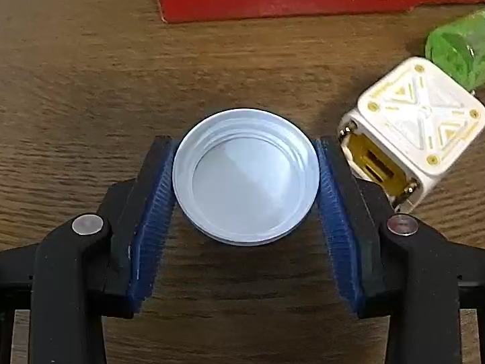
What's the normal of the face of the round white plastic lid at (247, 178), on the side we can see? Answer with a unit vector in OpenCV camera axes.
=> x=0.02, y=-0.27, z=-0.96
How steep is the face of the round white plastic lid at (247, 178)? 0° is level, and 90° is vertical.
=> 9 degrees
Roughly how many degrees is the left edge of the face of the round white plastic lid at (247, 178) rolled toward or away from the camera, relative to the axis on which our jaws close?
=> 0 degrees
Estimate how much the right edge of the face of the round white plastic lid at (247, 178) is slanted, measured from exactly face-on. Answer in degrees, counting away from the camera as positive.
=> 2
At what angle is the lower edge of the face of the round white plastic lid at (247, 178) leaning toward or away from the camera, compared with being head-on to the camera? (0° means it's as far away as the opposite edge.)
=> Toward by 16 degrees
